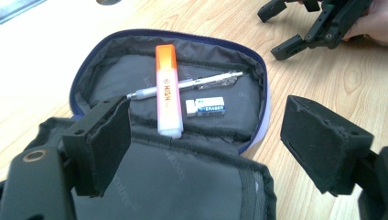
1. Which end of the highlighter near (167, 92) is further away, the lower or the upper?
The upper end.
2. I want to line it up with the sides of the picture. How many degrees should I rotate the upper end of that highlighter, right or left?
Turn it right by 4°.
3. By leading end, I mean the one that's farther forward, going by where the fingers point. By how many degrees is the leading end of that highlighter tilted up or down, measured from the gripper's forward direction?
Up by 42°.
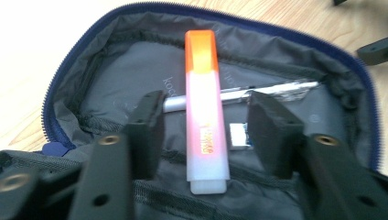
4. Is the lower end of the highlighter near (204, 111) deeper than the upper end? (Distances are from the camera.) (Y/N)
N
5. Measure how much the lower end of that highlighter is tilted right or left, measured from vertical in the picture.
Right by 3°.
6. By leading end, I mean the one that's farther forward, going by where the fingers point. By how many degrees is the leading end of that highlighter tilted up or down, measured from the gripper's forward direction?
Up by 46°.
